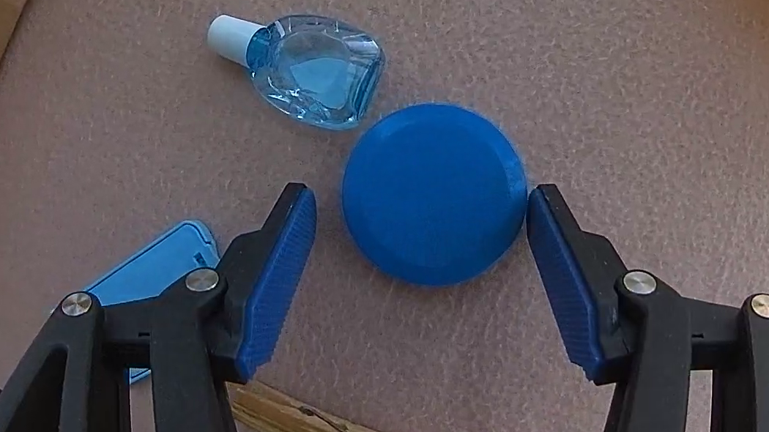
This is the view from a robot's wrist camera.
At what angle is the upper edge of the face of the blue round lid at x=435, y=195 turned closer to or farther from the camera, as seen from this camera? 2 degrees closer
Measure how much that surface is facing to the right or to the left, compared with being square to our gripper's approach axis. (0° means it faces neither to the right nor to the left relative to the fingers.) 1 degree left
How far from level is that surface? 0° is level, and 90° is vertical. 4 degrees
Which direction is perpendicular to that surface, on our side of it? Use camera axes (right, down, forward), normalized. x=-0.09, y=0.08, z=-0.99
